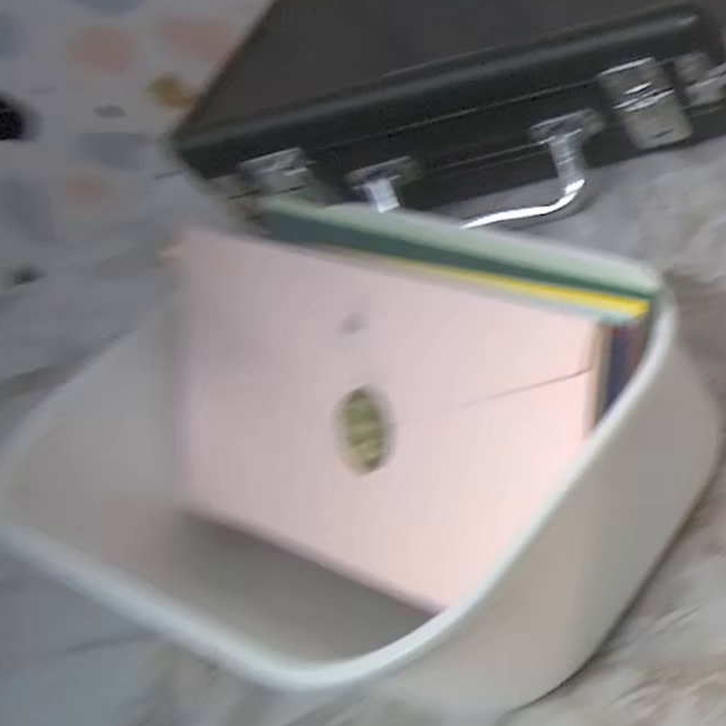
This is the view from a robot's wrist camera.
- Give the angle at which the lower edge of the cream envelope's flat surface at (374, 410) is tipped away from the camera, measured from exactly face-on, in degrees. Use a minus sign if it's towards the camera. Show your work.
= Normal (right, down, forward): x=-0.81, y=-0.03, z=-0.58
Result: 0
